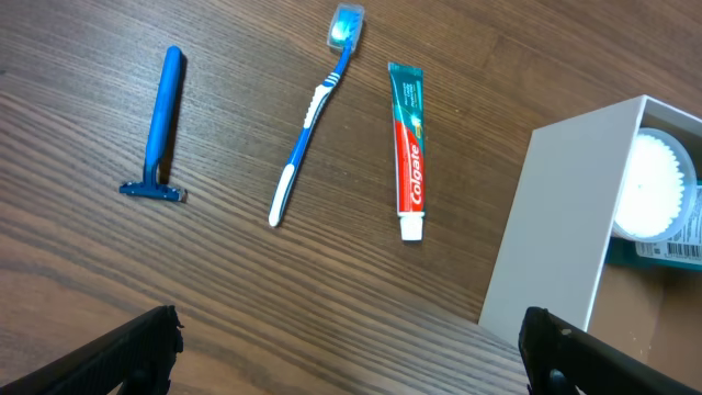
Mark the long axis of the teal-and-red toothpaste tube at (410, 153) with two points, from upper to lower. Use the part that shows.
(406, 61) and (413, 241)
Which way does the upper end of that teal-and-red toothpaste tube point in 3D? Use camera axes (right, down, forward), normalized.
(-0.02, -1.00, 0.08)
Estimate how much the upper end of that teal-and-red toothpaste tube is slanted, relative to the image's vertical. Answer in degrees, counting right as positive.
-2
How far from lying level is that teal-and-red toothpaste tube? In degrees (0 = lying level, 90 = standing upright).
3 degrees
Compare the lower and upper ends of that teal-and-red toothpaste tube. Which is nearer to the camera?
the lower end
